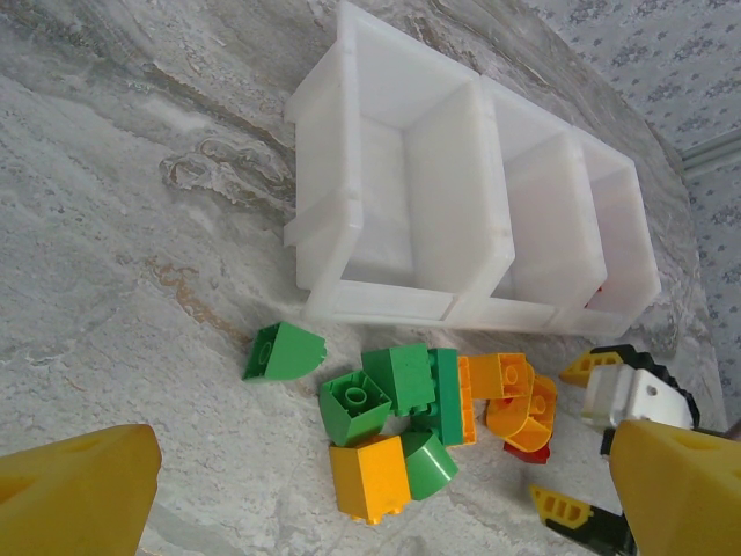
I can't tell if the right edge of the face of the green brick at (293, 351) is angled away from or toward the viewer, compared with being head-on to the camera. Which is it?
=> away
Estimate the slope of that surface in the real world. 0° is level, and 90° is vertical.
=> 2°
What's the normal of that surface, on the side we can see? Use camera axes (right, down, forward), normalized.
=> (0.58, -0.20, -0.79)
